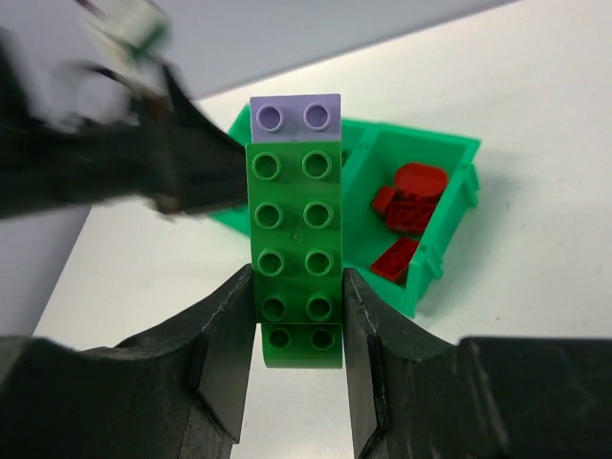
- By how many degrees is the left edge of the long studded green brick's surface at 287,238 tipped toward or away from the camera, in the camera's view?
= away from the camera by 6 degrees
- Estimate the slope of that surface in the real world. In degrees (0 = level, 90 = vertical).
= 49 degrees
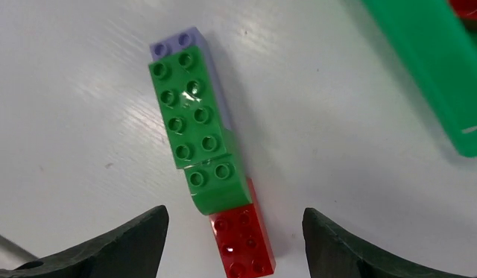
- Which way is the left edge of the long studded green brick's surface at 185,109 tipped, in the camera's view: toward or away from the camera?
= away from the camera
